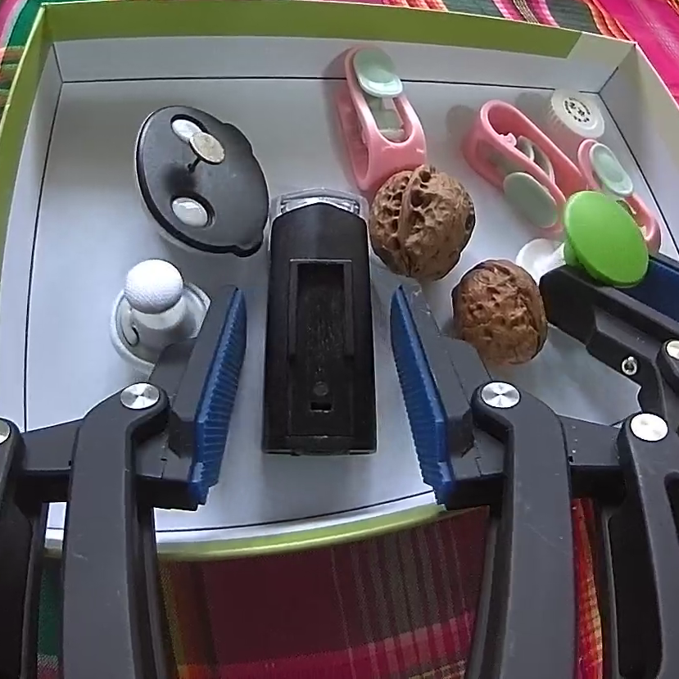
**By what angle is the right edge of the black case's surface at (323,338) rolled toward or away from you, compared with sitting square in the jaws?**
Away by 5°.

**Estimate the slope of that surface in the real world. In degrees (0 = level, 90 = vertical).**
6°.

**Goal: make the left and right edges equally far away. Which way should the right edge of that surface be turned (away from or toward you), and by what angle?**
Turn it toward me by 7°.

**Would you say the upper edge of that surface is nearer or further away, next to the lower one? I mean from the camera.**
Further away.

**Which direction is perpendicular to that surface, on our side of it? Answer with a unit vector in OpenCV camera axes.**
(0.14, -0.25, -0.96)

